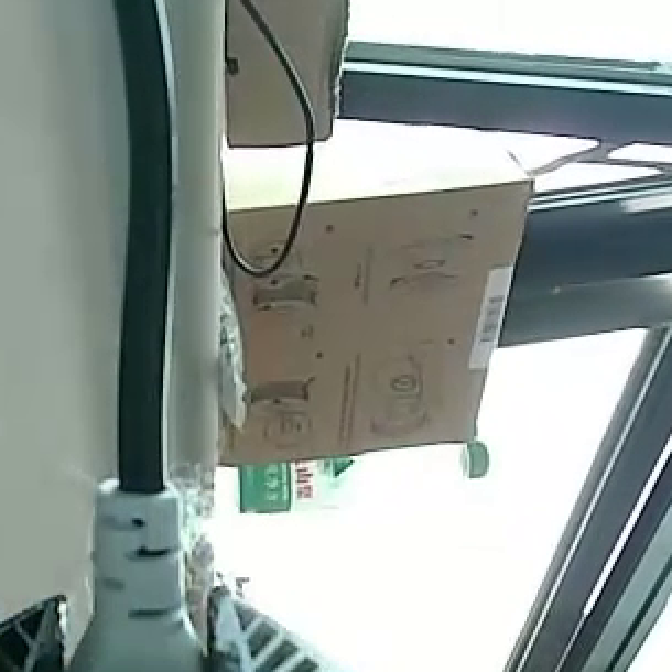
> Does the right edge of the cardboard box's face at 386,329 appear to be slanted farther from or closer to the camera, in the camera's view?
farther
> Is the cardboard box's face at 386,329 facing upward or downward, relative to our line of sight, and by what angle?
37 degrees down
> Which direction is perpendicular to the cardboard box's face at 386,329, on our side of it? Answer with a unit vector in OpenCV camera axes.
[0.25, 0.58, -0.78]
